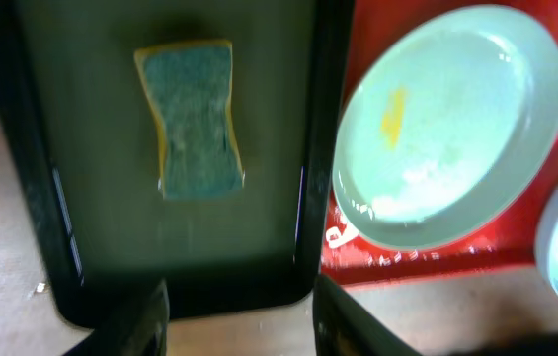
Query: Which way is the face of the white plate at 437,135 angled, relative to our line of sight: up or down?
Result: Down.
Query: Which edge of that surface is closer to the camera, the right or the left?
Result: Left.
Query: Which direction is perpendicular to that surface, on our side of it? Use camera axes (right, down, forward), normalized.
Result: [0.27, 0.41, -0.87]
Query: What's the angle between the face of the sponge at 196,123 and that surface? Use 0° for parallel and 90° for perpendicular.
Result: 1 degree.
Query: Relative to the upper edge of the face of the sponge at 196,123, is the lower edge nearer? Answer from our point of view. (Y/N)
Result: N
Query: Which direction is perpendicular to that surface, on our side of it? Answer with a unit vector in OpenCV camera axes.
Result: [0.29, 0.41, -0.86]
